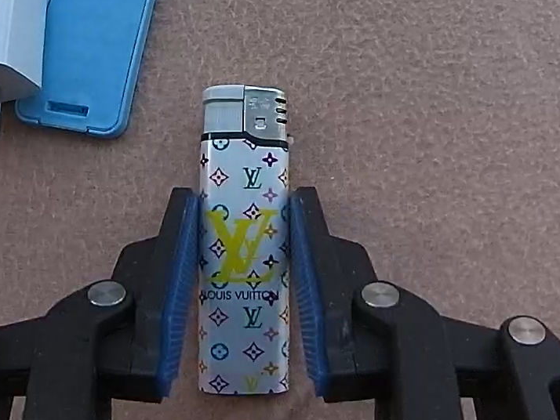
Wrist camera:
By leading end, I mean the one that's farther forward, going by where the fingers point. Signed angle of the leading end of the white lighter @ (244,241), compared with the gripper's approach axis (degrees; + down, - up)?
-57
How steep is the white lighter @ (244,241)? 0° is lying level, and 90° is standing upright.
3°
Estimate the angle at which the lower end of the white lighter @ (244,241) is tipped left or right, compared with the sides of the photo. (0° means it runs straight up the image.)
0°
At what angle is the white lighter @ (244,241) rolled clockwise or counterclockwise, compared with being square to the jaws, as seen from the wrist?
0°
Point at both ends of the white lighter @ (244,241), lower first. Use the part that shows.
(245,395) and (244,85)
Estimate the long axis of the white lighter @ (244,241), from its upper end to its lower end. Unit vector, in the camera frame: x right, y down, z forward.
[0.02, 1.00, -0.04]
